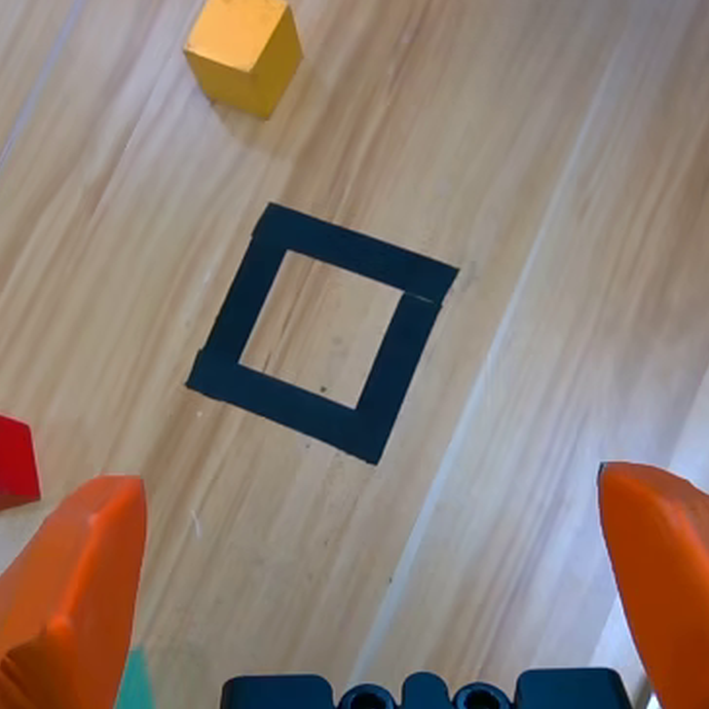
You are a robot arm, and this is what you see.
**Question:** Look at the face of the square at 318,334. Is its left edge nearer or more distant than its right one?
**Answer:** More distant.

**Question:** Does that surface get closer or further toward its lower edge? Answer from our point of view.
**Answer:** Closer.

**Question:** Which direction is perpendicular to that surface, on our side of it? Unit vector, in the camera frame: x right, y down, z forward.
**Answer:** x=-0.14, y=-0.28, z=-0.95

